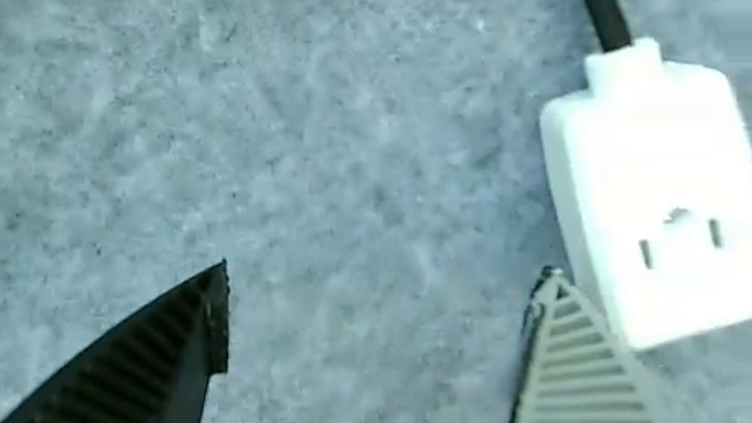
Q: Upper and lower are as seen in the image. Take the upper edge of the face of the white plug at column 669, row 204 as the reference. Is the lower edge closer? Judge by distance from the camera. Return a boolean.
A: false
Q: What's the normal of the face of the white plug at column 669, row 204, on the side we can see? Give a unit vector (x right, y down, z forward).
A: (0.04, 0.17, -0.98)
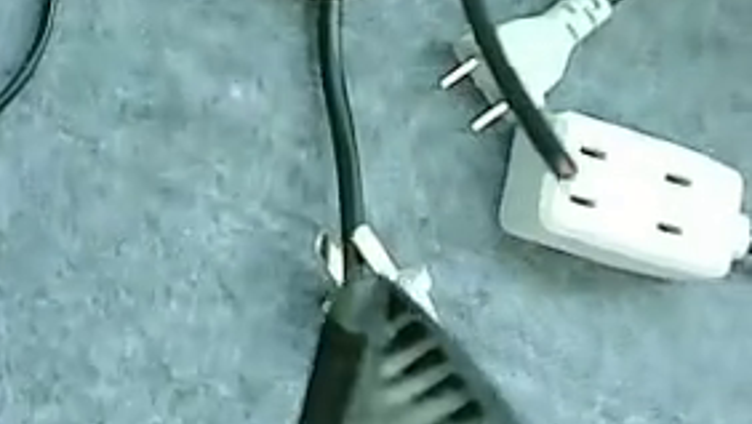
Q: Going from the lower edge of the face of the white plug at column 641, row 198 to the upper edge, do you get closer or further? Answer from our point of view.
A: further
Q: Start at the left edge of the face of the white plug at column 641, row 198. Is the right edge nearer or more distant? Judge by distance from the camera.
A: more distant
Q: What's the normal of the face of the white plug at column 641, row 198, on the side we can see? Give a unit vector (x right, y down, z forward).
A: (0.41, -0.18, -0.90)
